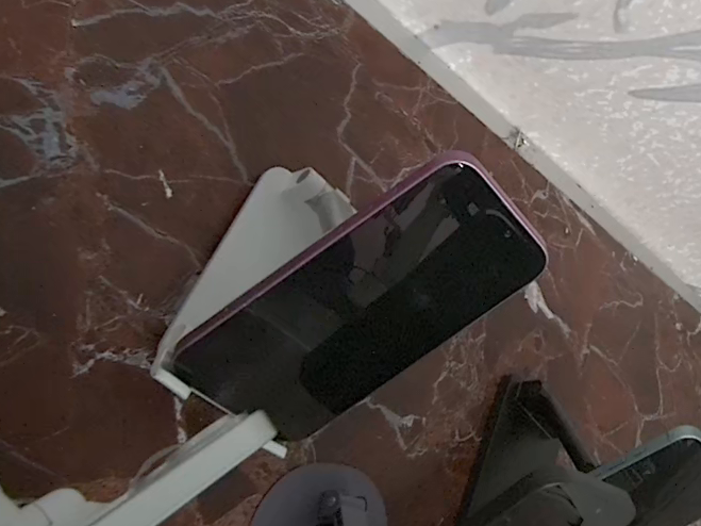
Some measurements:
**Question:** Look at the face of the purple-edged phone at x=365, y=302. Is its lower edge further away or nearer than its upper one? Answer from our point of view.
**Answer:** further away

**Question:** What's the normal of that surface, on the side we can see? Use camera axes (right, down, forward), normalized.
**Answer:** (0.00, 0.62, -0.79)

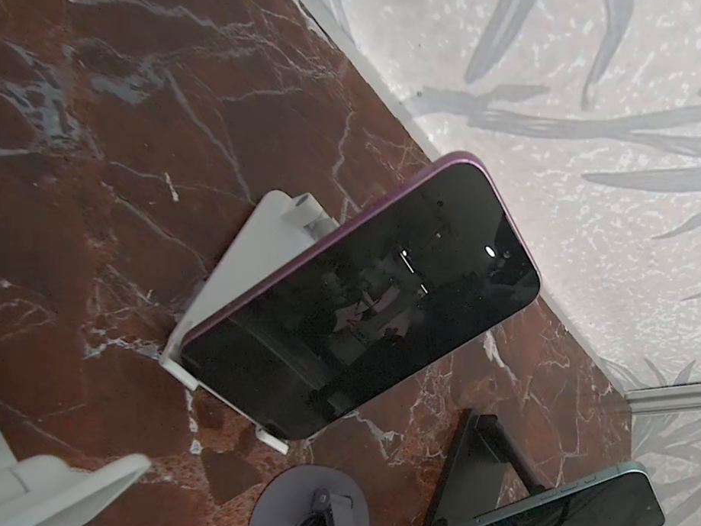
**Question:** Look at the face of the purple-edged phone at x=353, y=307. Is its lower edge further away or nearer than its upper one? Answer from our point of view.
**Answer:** further away

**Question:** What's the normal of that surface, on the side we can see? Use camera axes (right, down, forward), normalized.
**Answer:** (0.00, 0.51, -0.86)

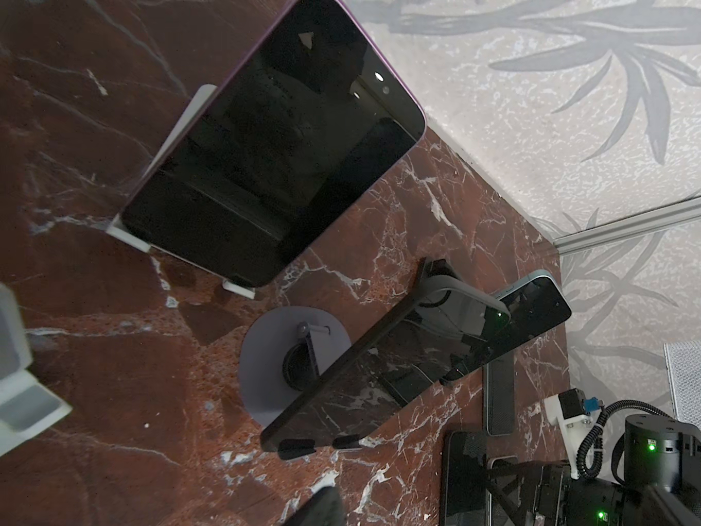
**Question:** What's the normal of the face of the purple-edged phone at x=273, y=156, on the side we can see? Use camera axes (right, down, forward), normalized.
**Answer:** (0.06, 0.64, -0.77)

